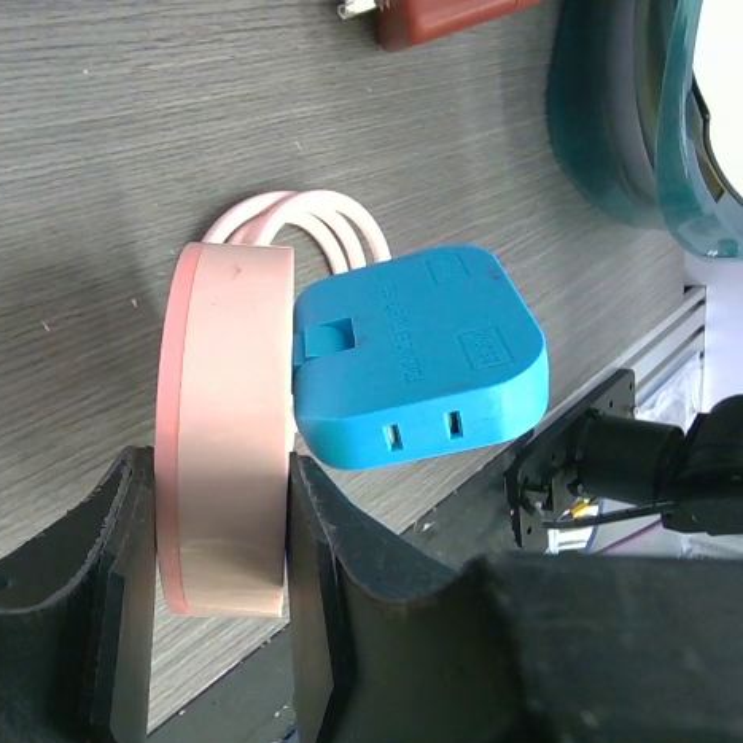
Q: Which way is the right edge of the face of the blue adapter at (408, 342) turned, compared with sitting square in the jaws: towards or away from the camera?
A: Towards
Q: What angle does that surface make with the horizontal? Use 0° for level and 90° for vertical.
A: 79 degrees
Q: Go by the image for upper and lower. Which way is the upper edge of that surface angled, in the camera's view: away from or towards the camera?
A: Away
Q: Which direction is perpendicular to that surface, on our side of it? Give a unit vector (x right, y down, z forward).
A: [-0.17, -0.75, -0.64]
